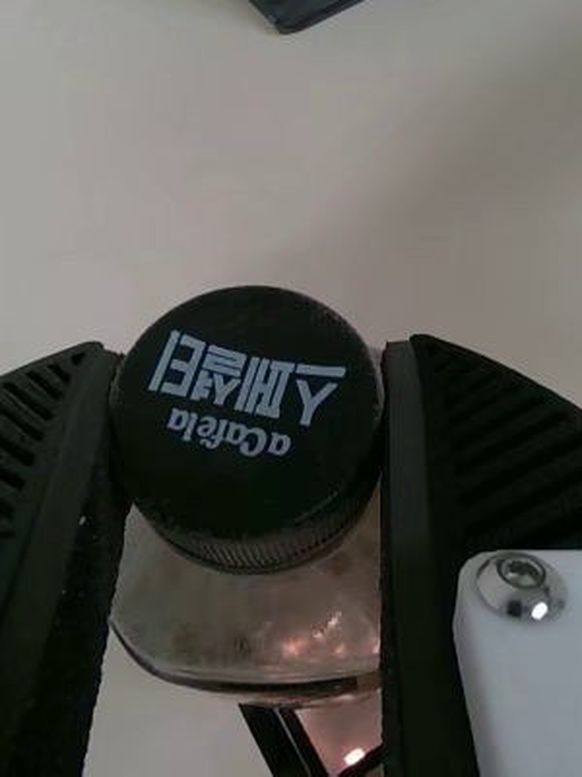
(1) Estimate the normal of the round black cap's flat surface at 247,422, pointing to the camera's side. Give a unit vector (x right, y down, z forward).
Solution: [-0.08, -0.46, -0.88]
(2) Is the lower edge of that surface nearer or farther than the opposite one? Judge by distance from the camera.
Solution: nearer
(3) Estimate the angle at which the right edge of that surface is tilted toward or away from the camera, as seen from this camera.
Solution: toward the camera by 8°
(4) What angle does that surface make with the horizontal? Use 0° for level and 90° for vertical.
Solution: 5°
